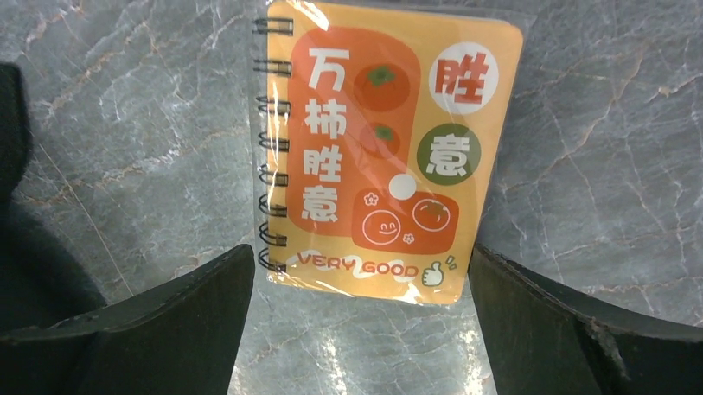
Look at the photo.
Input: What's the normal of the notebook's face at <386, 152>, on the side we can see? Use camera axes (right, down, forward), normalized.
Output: (-0.09, 0.32, -0.94)
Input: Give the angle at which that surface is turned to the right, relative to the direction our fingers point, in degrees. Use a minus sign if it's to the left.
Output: -4
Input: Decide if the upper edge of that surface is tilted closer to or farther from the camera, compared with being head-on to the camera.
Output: closer
